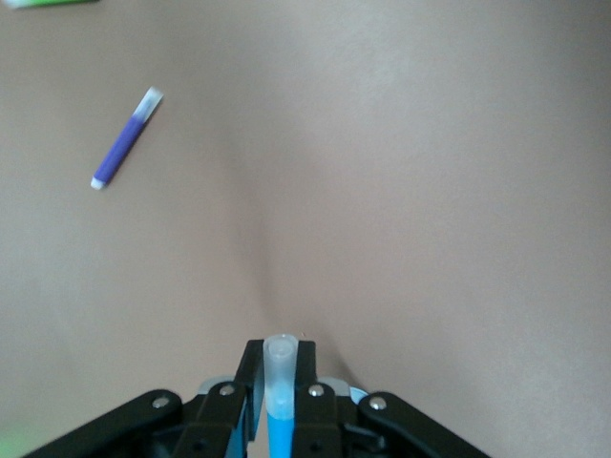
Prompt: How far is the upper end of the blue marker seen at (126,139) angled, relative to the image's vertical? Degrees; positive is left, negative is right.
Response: -32

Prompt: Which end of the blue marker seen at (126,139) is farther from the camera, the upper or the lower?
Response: Lower

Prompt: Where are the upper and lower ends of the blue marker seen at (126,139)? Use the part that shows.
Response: (157,90) and (95,189)

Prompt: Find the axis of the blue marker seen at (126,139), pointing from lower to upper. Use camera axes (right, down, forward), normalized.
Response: (0.60, -0.79, -0.16)

